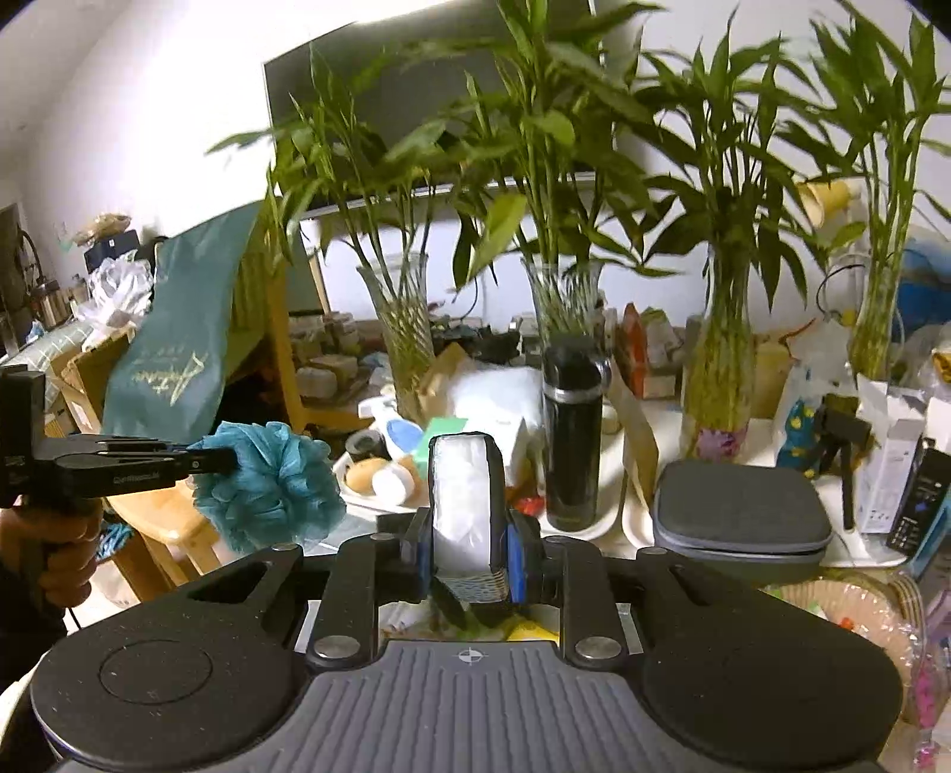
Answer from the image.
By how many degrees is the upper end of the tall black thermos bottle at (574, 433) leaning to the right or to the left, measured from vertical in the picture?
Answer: 2 deg right
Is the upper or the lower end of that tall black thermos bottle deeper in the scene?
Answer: lower
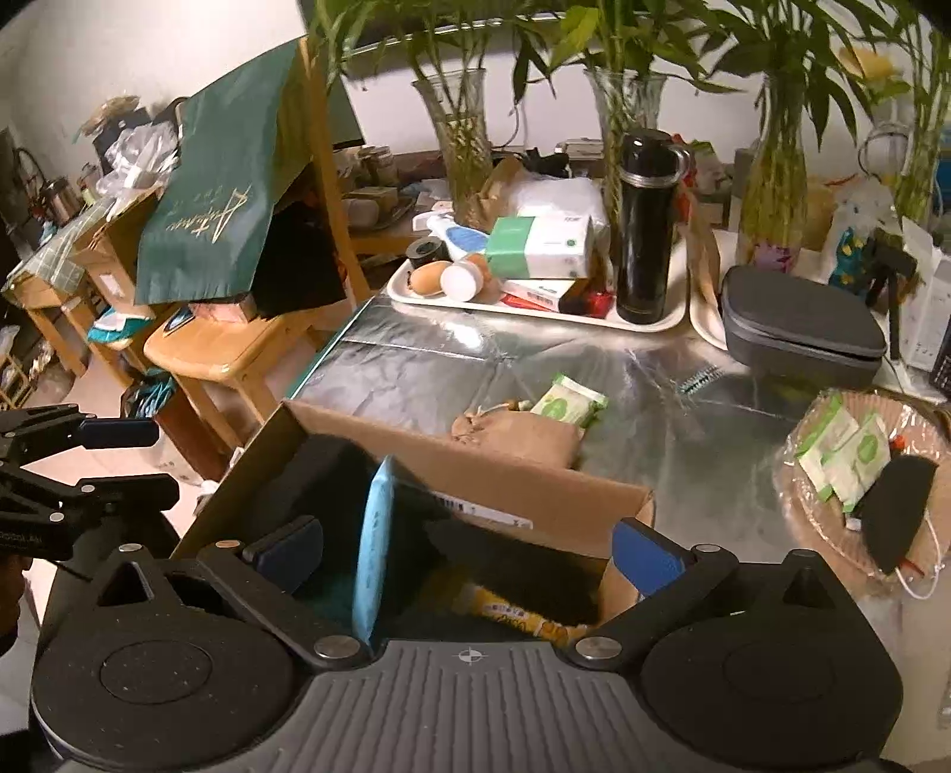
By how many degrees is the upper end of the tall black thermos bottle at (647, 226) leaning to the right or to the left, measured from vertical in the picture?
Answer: 4 deg right
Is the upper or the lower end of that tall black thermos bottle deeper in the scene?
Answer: lower
